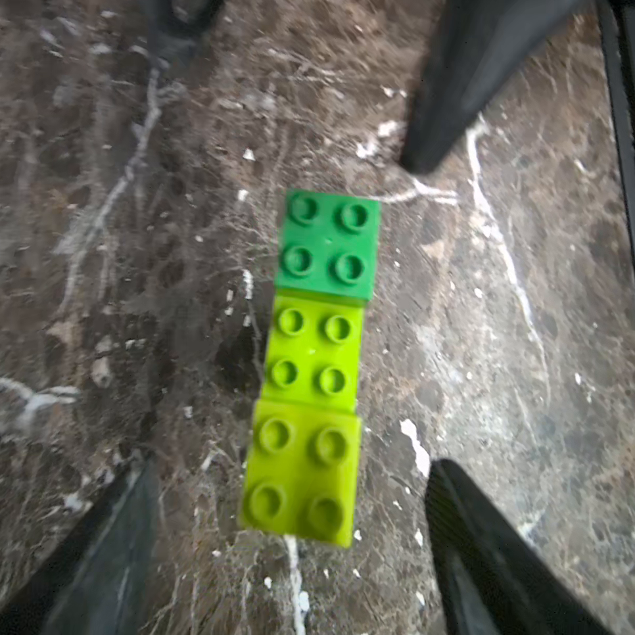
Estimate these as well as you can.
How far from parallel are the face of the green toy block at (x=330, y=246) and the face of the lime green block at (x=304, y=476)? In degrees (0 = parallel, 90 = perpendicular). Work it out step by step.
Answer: Normal (right, down, forward): [0.01, -0.09, -1.00]
Other normal: [0.03, -0.15, -0.99]
Result: 4 degrees
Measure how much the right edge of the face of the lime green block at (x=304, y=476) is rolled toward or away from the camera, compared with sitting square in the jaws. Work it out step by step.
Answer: Normal (right, down, forward): [0.03, -0.15, -0.99]
Line between the fingertips: [1.00, -0.01, 0.07]
Result: 3 degrees toward
